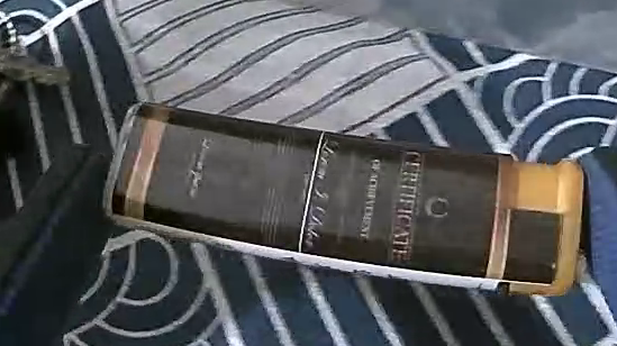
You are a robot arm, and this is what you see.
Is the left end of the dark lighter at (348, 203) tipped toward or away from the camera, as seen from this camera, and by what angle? away from the camera by 5°
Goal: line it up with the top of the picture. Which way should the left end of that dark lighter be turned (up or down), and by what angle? turn it down by 11°
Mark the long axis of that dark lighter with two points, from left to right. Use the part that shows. (113, 150) and (585, 239)
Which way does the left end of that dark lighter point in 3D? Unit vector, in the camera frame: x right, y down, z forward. [-0.97, -0.19, 0.15]
